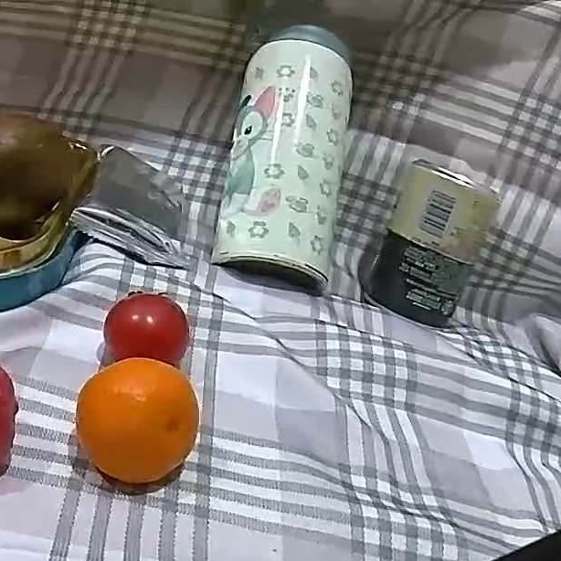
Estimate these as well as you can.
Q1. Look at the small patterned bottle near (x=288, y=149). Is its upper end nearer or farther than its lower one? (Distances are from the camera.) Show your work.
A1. Ends: upper (x=307, y=23); lower (x=268, y=277)
Axis, lower to upper (right, down, forward): x=0.16, y=-0.94, z=0.30
Result: farther

